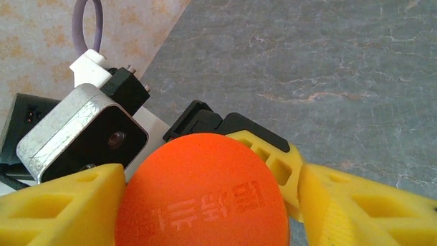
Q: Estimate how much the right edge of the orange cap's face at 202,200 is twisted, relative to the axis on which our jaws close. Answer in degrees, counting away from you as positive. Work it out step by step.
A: Normal (right, down, forward): (-0.10, -0.40, -0.91)
Line between the fingertips: (1.00, 0.00, 0.02)
Result: -7
